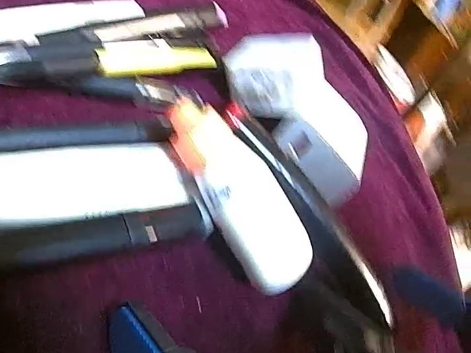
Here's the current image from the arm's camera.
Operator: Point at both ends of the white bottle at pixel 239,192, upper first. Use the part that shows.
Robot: 181,101 and 287,289
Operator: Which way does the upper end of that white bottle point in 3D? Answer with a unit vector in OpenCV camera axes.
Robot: x=-0.54, y=-0.83, z=-0.12
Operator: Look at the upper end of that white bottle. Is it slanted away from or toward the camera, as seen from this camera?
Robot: Toward.
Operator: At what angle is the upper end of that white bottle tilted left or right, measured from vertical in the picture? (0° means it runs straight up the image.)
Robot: Left by 29 deg.
